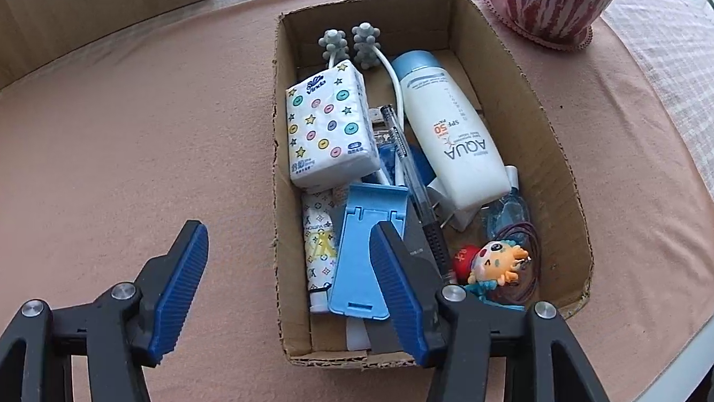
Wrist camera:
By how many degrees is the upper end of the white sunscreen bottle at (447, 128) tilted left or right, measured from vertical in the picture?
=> 28 degrees left
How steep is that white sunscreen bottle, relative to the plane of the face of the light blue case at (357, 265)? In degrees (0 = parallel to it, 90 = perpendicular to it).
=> 13 degrees
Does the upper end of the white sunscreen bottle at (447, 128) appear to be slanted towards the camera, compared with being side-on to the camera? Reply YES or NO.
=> NO
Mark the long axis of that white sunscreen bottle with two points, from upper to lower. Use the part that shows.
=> (403, 53) and (486, 206)
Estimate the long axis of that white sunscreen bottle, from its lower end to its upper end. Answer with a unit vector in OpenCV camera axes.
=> x=-0.20, y=-0.83, z=0.52
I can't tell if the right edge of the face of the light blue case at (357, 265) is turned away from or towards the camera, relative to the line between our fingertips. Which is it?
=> towards
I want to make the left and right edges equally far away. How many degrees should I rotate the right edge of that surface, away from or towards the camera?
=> turn it 2 degrees away from the camera
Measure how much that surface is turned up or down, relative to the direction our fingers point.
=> 44 degrees up
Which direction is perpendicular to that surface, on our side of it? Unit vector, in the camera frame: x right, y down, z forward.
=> x=-0.04, y=-0.31, z=-0.95
